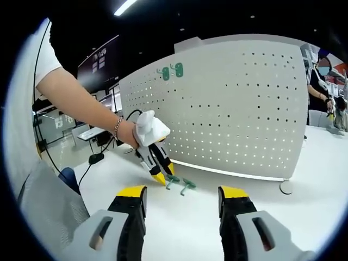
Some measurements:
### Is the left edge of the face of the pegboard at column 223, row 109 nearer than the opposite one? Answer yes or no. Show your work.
Normal (right, down, forward): (-0.58, 0.30, -0.76)
Result: No

